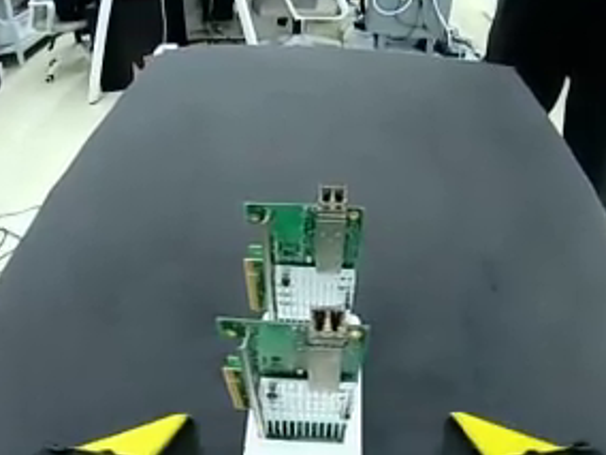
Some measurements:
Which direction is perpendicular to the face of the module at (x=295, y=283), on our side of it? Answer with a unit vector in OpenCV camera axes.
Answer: [-0.13, 0.59, -0.79]
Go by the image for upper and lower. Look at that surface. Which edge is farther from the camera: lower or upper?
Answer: Lower
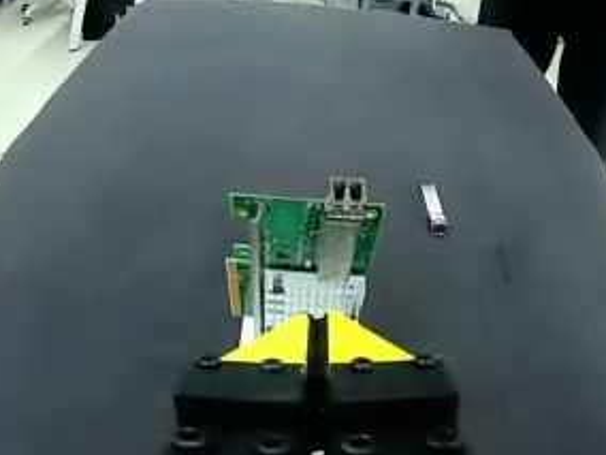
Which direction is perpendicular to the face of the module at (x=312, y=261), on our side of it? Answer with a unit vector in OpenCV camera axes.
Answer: [-0.24, 0.59, -0.77]
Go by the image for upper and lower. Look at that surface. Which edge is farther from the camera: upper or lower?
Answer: Lower
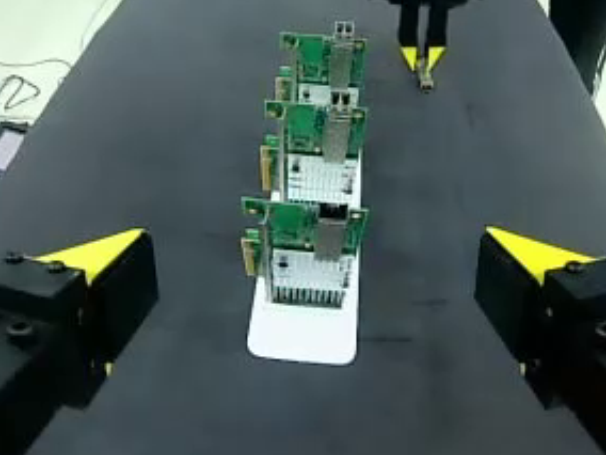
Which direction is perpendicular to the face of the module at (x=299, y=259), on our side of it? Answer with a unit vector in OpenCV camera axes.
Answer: [-0.07, 0.81, -0.58]
